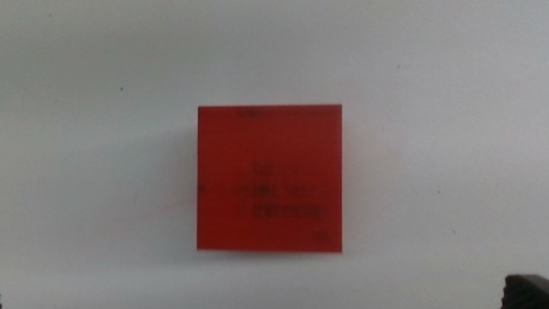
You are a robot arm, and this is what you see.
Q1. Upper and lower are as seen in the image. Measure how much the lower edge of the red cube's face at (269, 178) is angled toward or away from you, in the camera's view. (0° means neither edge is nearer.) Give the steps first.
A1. Normal (right, down, forward): [-0.01, 0.03, -1.00]
Result: 4 deg away from me

